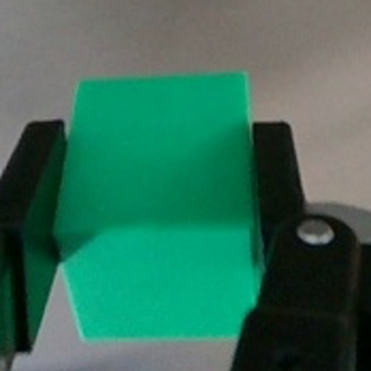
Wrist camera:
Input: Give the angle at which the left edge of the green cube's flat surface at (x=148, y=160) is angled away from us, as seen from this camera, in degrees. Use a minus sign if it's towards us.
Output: 5
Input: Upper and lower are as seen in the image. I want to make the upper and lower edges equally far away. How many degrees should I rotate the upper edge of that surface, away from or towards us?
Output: Turn it towards us by 40°
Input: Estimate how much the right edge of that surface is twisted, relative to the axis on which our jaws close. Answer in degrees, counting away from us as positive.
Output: -1
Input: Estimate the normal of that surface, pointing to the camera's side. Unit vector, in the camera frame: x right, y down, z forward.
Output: (-0.04, -0.62, -0.78)
